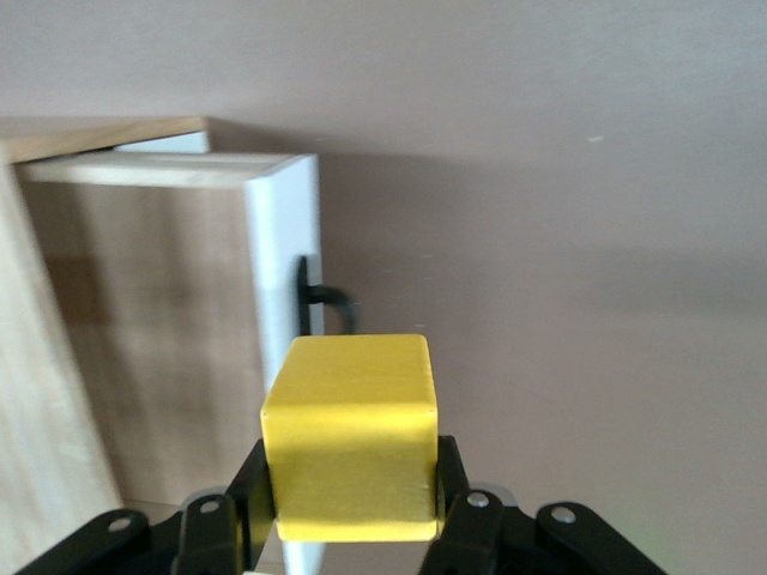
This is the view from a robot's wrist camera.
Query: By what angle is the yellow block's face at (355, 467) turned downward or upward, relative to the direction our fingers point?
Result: 10 degrees down
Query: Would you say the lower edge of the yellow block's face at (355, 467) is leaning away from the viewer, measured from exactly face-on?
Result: yes
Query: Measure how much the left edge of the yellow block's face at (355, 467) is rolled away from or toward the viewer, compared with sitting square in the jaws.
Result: 2 degrees away
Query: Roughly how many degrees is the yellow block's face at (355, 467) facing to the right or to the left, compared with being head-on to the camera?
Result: 5 degrees left
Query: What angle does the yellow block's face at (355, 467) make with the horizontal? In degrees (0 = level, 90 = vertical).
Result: 11 degrees
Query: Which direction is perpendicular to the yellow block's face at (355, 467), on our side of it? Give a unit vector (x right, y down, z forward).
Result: [-0.02, 0.29, -0.96]
